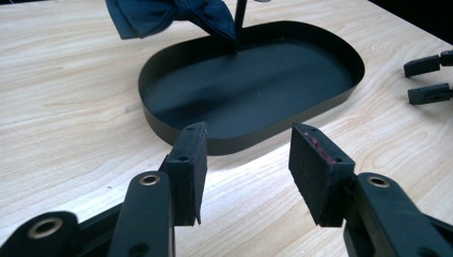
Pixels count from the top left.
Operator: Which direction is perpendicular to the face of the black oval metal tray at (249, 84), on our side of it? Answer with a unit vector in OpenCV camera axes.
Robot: (0.12, -0.60, -0.79)
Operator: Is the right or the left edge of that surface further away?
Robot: Right.
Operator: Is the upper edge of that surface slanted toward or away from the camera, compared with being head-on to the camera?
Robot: Away.
